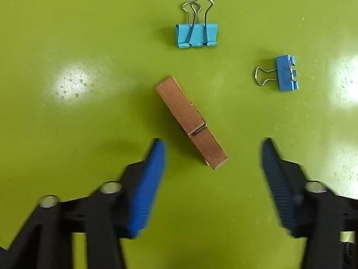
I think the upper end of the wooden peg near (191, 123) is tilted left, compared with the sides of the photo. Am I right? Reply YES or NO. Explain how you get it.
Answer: Ends: upper (162, 80); lower (221, 165)
Result: YES
